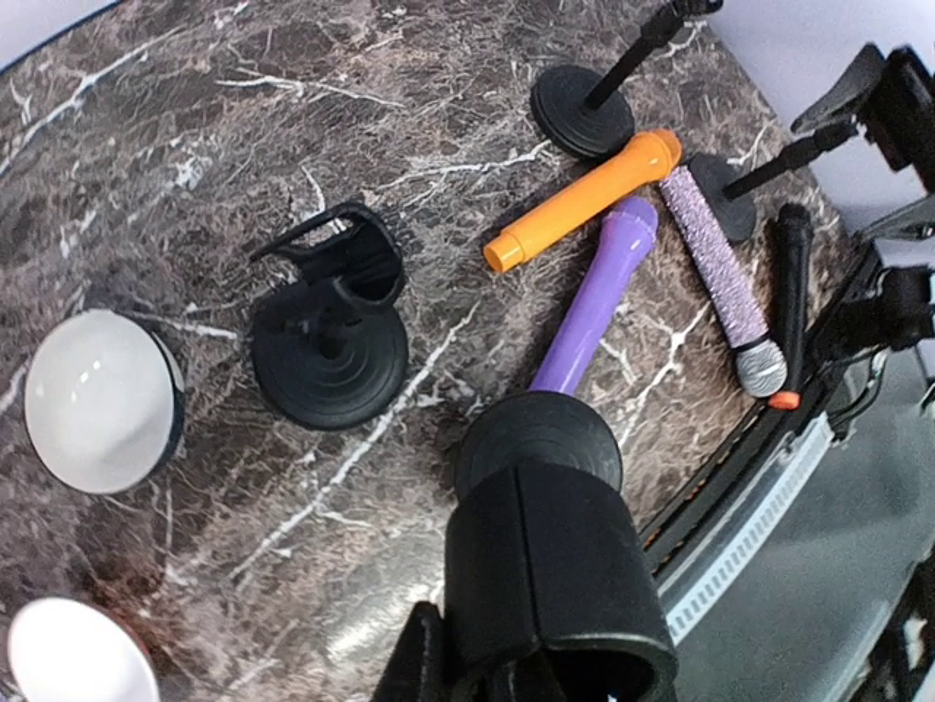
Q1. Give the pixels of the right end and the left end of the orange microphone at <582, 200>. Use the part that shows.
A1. <678, 139> and <488, 262>

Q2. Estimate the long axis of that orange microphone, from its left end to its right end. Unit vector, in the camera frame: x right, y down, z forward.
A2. x=0.78, y=-0.57, z=0.25

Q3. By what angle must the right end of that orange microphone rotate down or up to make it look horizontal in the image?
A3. Turn it 33° down.

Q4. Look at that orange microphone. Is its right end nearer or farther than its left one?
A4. Farther.

